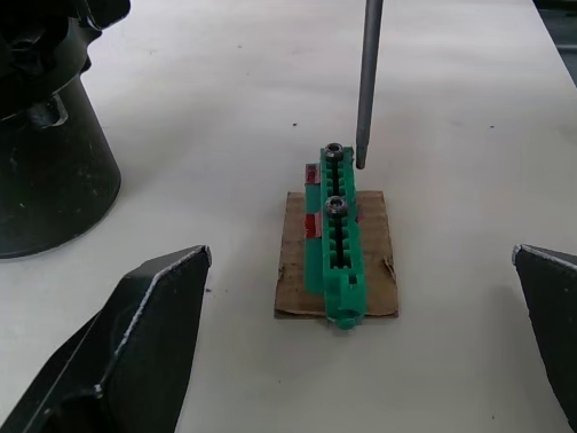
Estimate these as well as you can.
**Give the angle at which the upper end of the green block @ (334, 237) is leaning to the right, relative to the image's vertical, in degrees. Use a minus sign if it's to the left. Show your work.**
Ends: upper (325, 145); lower (344, 329)
Result: -6

